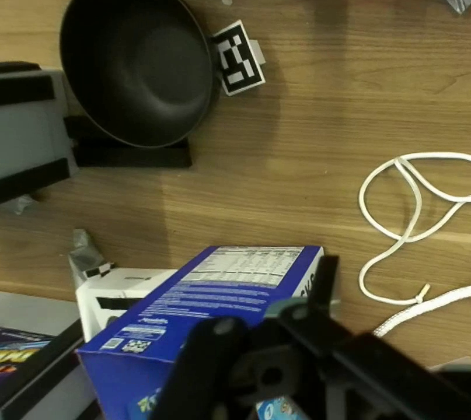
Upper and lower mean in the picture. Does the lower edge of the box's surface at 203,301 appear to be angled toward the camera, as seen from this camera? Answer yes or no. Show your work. Normal (right, down, forward): [-0.16, -0.94, -0.32]
Result: yes
